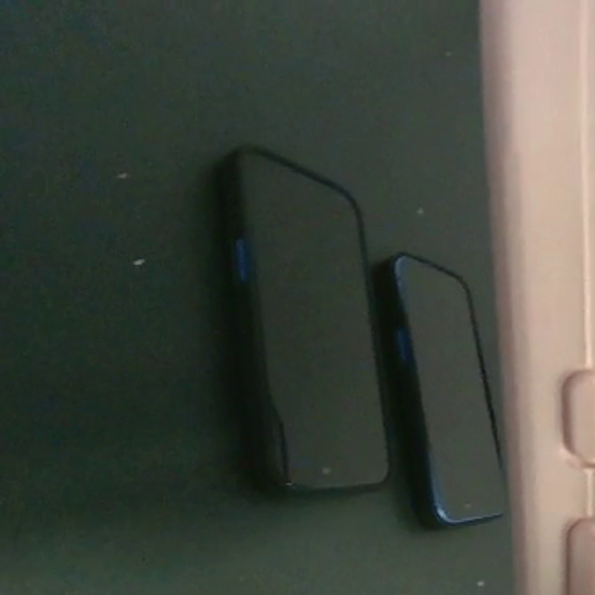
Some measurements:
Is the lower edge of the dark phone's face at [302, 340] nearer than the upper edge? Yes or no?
Yes.
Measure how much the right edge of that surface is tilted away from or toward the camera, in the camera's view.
Away by 46°.
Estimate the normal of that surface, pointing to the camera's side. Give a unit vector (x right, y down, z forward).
(0.69, -0.28, -0.66)
